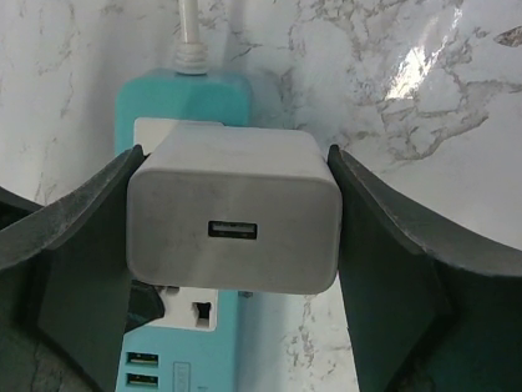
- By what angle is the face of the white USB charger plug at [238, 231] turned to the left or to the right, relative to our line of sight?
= Left by 4 deg.
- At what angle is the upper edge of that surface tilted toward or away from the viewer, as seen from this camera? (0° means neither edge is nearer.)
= Toward by 20 deg.
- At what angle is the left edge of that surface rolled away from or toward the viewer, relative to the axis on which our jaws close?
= Away by 4 deg.
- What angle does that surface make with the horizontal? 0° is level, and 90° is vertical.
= 32 deg.
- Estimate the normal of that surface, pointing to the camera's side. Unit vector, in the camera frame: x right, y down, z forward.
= [-0.02, 0.28, -0.96]
